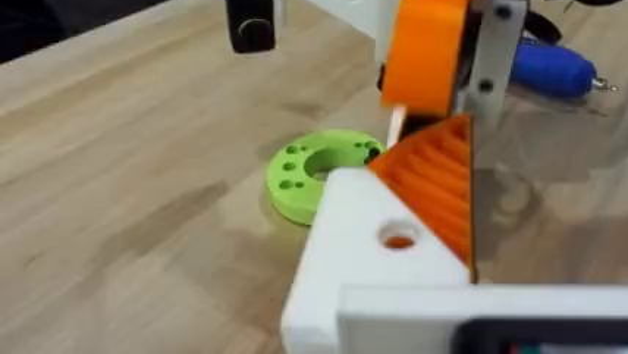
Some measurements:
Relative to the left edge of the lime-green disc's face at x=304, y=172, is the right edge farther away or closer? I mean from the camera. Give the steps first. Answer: Normal (right, down, forward): (-0.11, -0.74, -0.66)
Result: closer
